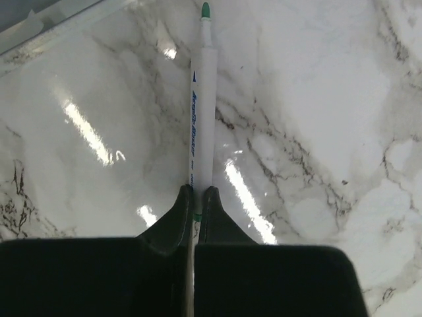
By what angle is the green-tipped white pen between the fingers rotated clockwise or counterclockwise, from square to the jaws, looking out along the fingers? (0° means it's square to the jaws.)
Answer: Clockwise by 4 degrees
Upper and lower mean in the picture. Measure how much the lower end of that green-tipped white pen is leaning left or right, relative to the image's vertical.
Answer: Left by 2 degrees
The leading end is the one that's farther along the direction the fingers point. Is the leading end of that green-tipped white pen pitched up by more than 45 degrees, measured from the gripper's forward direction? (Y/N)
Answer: Y
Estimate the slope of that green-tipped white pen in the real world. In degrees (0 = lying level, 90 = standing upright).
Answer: 3 degrees
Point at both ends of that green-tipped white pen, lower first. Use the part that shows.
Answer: x=198, y=220 and x=207, y=2
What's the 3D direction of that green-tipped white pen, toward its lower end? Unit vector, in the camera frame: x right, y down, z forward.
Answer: x=-0.05, y=0.97, z=0.25
